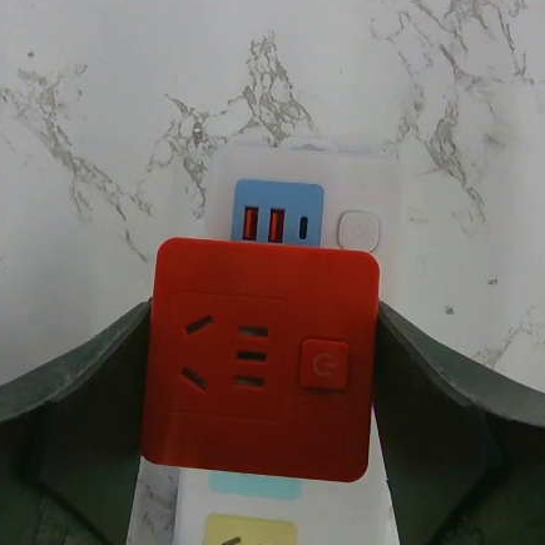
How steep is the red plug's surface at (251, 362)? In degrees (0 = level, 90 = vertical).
2°
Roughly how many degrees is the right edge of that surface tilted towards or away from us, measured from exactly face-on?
towards by 4°
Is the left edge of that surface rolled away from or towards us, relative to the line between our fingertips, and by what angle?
away by 3°
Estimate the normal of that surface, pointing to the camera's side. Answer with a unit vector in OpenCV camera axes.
[-0.03, -0.06, -1.00]
